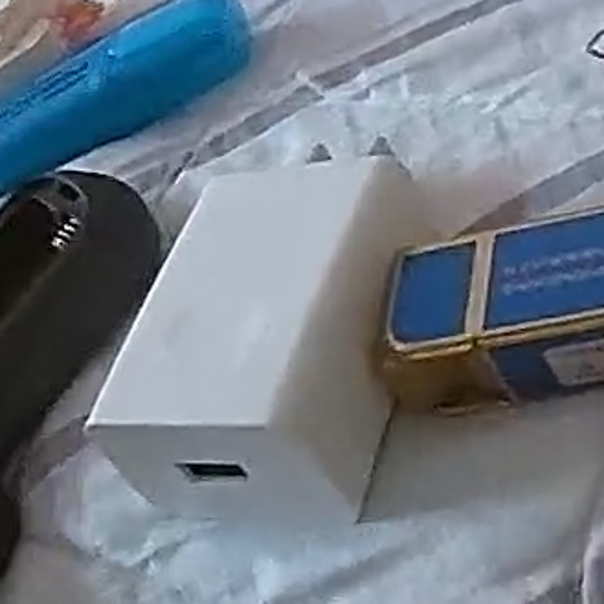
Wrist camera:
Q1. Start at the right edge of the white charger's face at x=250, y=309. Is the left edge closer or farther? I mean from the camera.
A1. farther

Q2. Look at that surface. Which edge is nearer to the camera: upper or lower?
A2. lower

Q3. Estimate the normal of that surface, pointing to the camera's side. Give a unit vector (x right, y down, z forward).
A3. [-0.46, -0.63, -0.62]

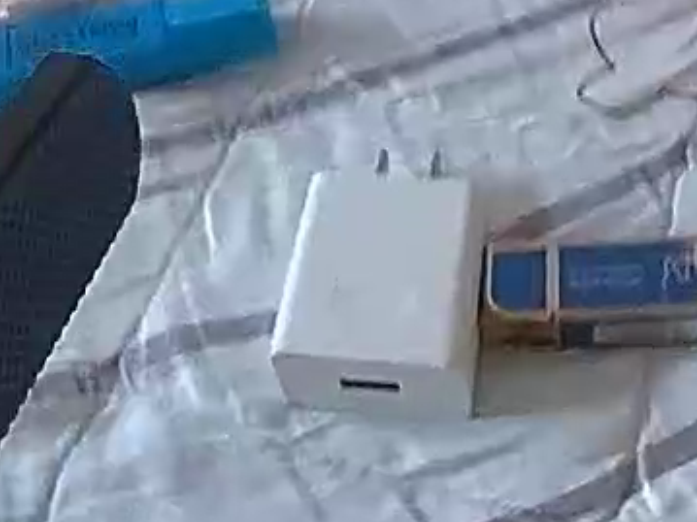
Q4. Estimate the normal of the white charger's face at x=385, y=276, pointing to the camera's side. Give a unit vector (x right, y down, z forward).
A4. [-0.15, -0.57, -0.81]

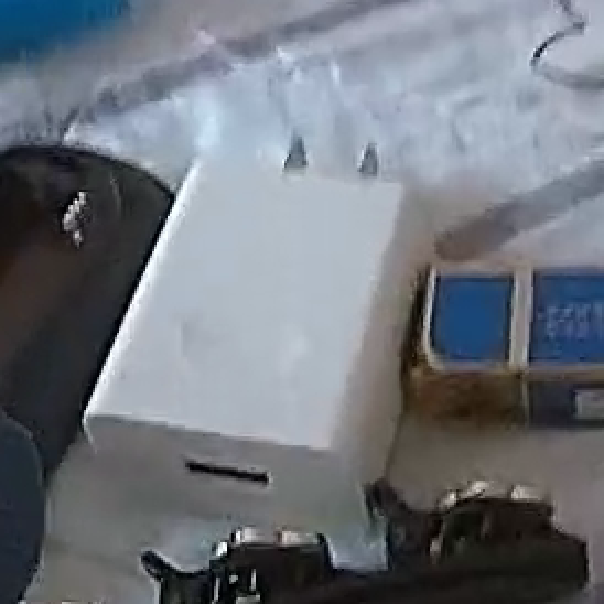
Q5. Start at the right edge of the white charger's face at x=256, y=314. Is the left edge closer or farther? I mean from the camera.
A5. farther

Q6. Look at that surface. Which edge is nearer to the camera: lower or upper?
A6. lower

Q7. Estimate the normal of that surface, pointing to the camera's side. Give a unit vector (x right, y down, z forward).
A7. [-0.14, -0.60, -0.79]

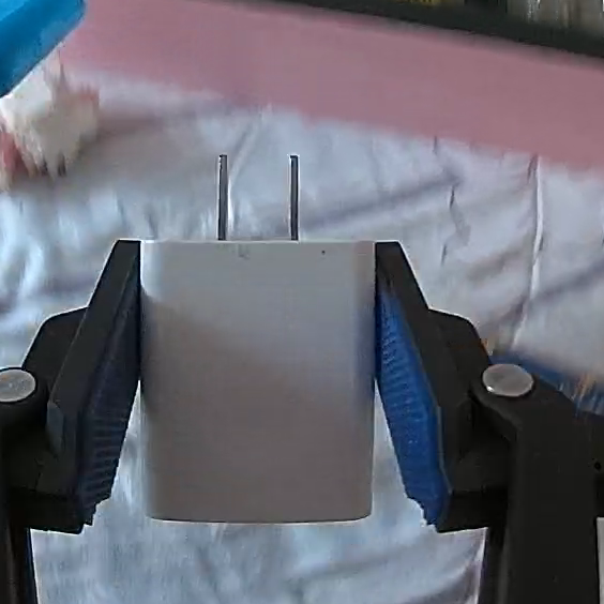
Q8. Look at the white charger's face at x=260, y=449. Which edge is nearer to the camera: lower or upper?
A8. upper

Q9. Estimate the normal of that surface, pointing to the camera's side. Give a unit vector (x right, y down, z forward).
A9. [-0.01, 0.23, -0.97]

